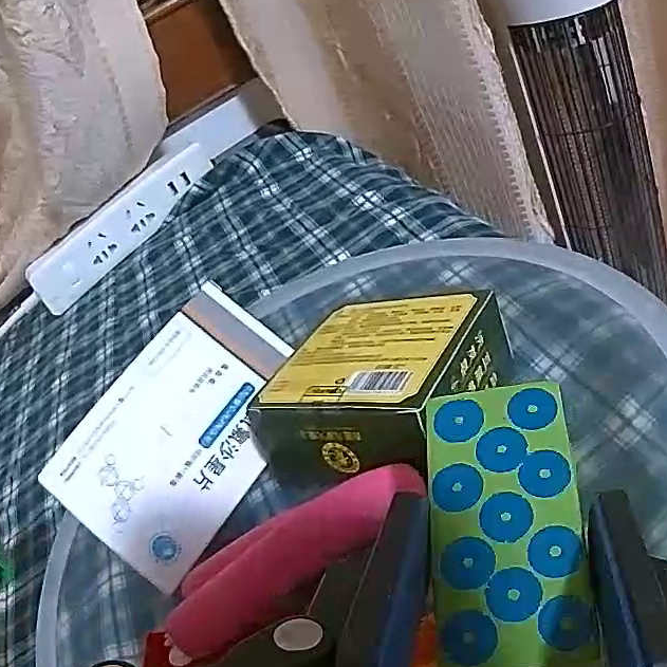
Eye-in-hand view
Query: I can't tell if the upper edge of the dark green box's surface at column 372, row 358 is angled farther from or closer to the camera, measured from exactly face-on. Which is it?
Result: farther
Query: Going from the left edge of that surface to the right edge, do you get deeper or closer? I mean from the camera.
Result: closer
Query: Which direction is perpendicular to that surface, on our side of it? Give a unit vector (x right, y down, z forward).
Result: (-0.37, -0.83, -0.42)
